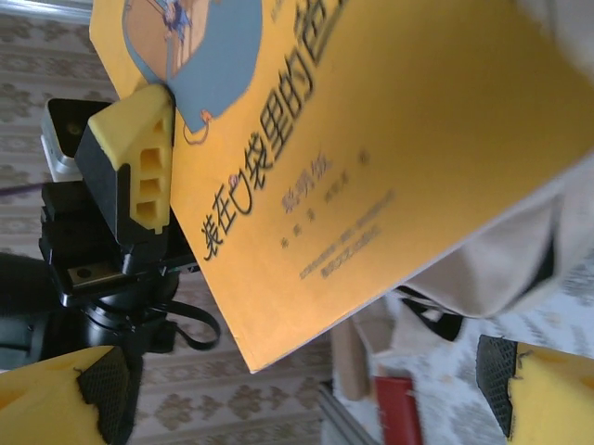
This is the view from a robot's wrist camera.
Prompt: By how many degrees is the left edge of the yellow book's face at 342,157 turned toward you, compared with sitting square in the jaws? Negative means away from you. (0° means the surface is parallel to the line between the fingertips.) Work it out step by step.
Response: Normal (right, down, forward): x=-0.71, y=0.16, z=-0.69
Line between the fingertips: x=1.00, y=-0.02, z=-0.01
Result: -45

